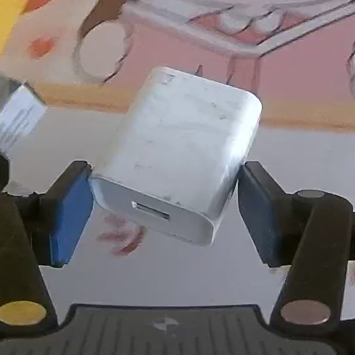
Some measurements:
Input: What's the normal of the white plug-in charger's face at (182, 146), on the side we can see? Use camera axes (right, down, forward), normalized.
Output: (-0.04, -0.42, -0.91)
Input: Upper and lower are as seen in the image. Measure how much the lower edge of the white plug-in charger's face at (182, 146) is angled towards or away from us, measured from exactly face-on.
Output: 29 degrees towards
